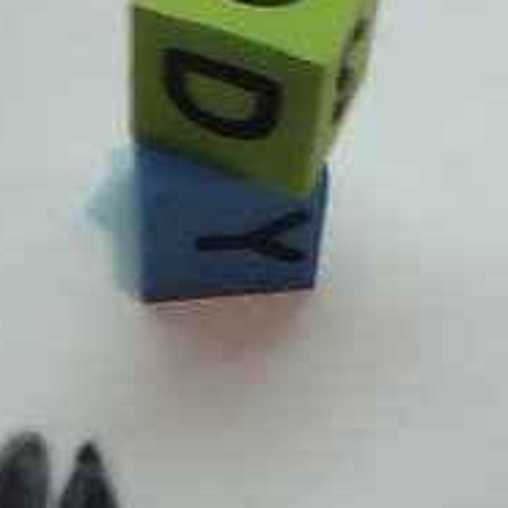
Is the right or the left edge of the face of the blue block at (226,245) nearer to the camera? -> the left edge
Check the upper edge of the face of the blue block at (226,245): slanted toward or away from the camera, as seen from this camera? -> toward the camera
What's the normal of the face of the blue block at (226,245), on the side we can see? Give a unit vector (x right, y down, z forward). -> [0.14, 0.81, -0.57]
